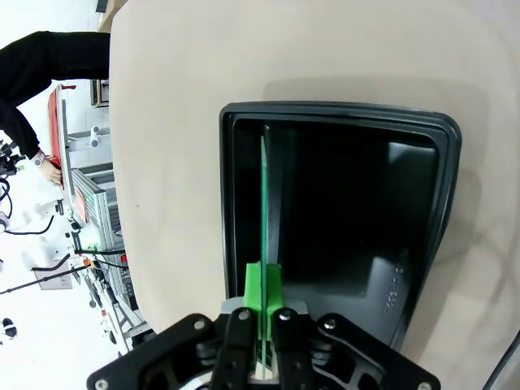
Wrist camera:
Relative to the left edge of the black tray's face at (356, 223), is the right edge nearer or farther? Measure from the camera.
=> nearer
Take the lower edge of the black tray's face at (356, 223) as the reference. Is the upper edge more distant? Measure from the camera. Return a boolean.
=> false
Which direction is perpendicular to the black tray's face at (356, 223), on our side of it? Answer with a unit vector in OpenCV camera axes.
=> (-0.70, 0.21, -0.68)
